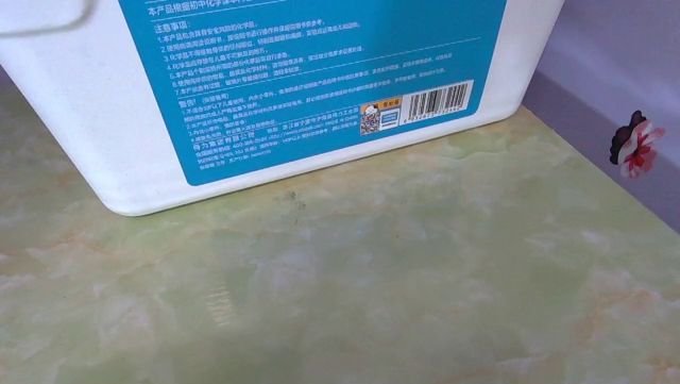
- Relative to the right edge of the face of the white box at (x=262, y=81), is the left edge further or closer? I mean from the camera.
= Closer.
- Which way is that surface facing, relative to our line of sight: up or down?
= Down.
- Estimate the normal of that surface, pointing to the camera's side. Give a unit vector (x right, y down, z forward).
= (0.38, 0.64, -0.67)
